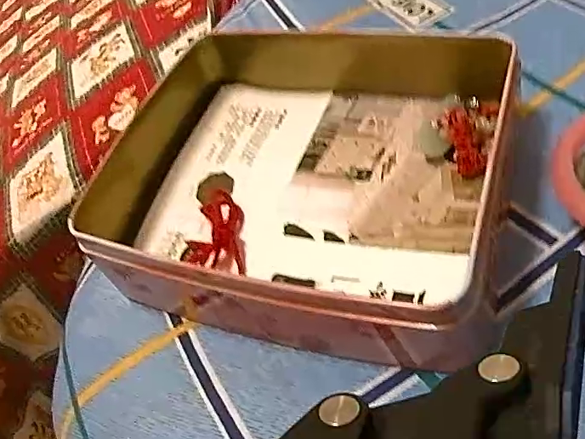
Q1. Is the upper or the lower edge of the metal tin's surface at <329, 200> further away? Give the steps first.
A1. Normal (right, down, forward): [-0.34, -0.61, -0.72]
Result: Upper.

